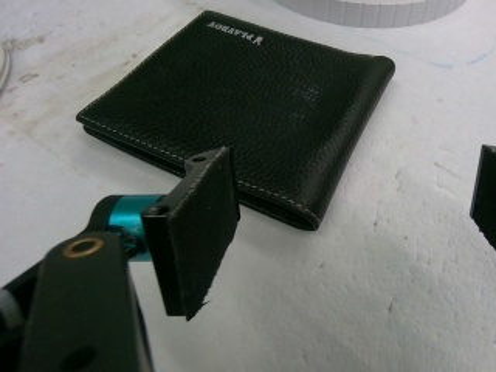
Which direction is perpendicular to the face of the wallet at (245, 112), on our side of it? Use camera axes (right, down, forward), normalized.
x=-0.14, y=-0.54, z=-0.83

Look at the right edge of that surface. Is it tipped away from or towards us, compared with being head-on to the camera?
towards

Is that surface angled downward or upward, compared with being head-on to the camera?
up

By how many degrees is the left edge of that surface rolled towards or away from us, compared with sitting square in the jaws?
towards by 3°

